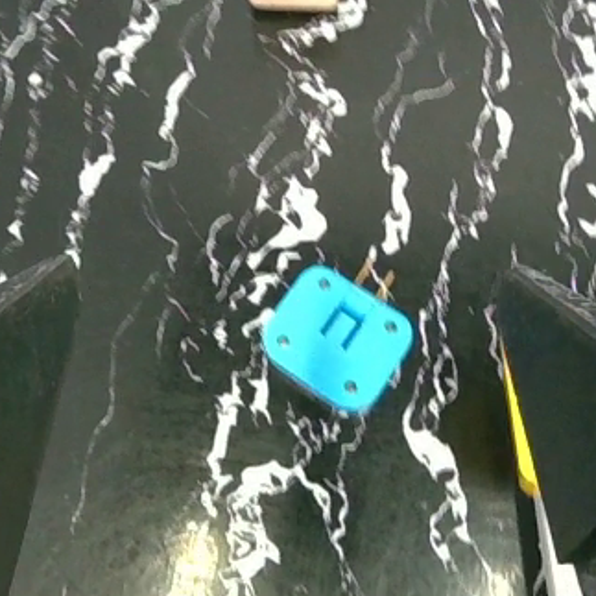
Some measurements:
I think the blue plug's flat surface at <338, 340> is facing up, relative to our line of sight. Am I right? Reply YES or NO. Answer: YES
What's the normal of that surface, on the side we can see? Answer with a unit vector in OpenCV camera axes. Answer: [-0.05, -0.32, -0.95]
